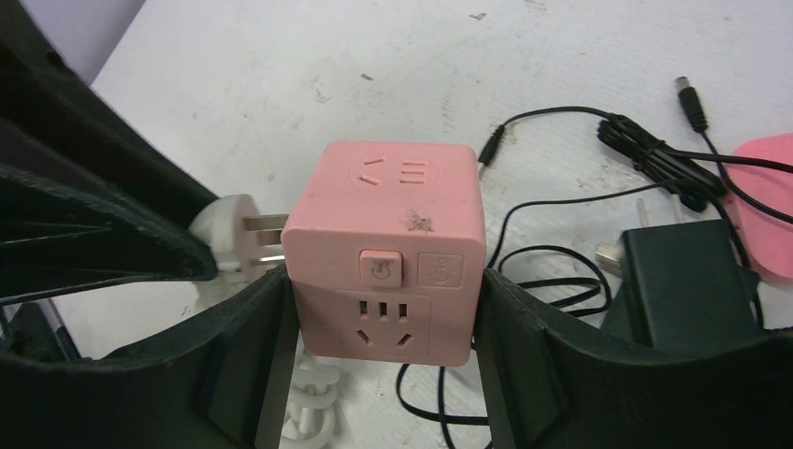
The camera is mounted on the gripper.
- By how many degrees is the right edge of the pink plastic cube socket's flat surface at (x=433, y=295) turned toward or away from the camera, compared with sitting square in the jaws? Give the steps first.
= Normal (right, down, forward): x=-0.11, y=0.57, z=-0.82
Line between the fingertips: x=1.00, y=0.00, z=0.01
Result: 7 degrees toward
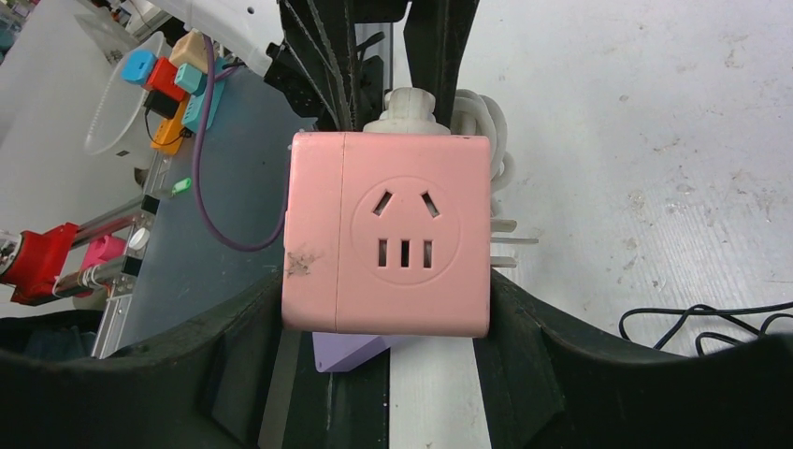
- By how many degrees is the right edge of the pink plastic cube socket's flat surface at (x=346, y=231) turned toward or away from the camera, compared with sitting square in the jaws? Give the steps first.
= Normal (right, down, forward): x=0.00, y=-0.14, z=-0.99
Line between the fingertips: x=1.00, y=0.00, z=0.01
Result: 1 degree toward
